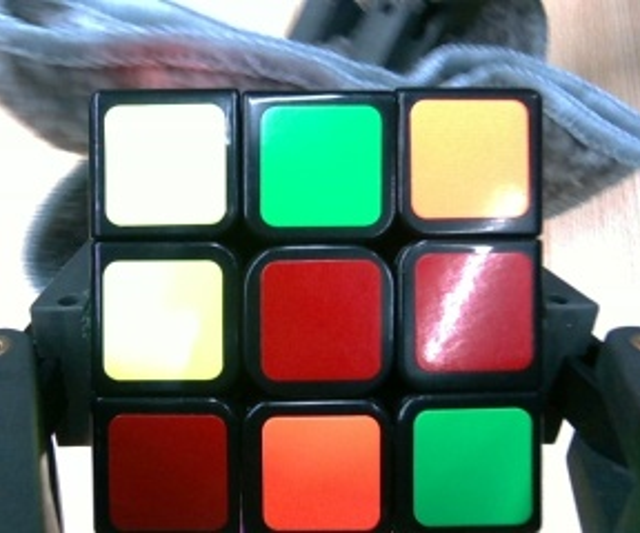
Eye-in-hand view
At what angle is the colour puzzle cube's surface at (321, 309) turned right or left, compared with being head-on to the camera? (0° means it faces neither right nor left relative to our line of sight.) 6 degrees right.
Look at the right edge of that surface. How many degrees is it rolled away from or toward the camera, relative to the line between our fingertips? 2 degrees toward the camera.
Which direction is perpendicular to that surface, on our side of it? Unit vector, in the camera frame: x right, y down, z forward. x=0.10, y=0.03, z=-0.99
